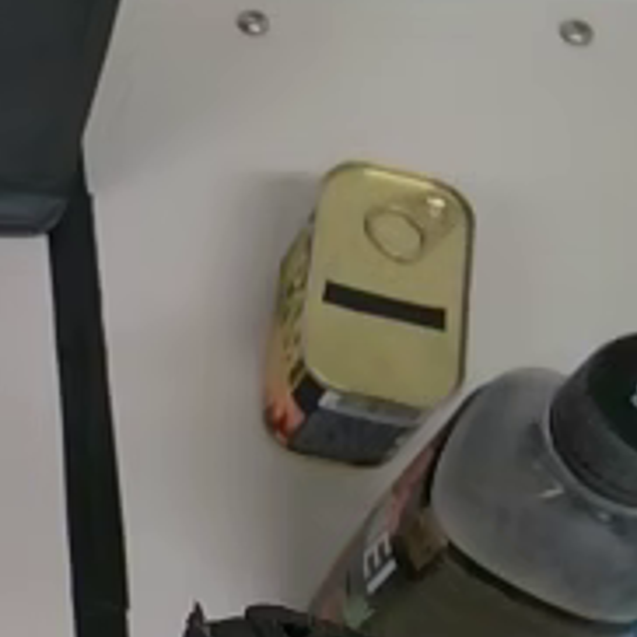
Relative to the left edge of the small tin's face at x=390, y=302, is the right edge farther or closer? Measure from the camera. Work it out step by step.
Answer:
Normal (right, down, forward): [0.33, -0.53, -0.78]
Result: farther
